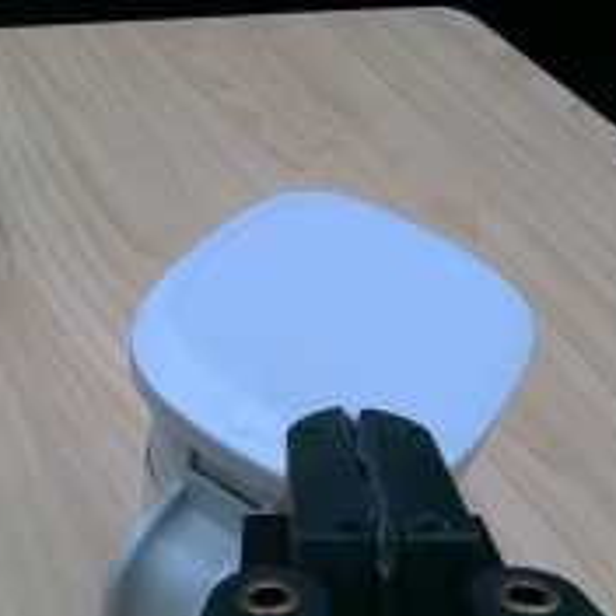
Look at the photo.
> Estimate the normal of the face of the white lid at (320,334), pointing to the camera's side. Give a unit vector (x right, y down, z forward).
x=0.19, y=-0.72, z=-0.66
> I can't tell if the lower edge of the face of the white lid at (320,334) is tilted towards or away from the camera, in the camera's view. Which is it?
towards
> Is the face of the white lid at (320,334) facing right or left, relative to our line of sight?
right
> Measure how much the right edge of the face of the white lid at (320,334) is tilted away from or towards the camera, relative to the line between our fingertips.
away by 10°
